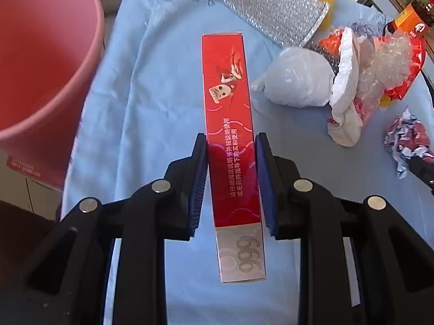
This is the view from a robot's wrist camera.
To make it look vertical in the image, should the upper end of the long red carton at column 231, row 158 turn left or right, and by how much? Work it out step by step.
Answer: Ends: upper column 220, row 33; lower column 244, row 282
Result: Turn it right by 6 deg.
